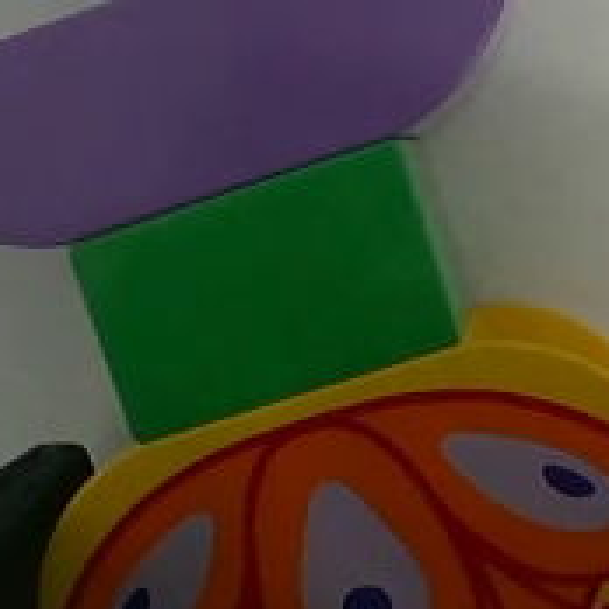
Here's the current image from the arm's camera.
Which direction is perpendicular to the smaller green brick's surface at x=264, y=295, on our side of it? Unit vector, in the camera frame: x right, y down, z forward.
x=-0.07, y=0.16, z=-0.98
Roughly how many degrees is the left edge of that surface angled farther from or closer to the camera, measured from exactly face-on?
farther from the camera by 6°
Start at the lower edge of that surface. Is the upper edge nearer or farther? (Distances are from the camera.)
nearer
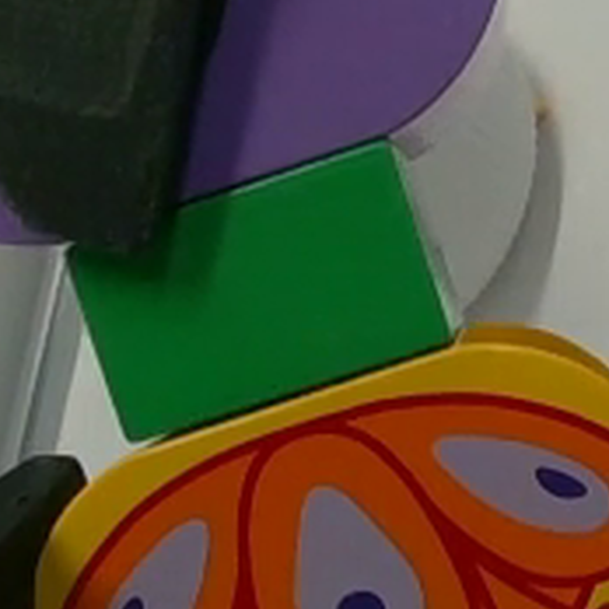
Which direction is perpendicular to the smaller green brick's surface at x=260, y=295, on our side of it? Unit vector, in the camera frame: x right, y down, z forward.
x=-0.15, y=-0.01, z=-0.99
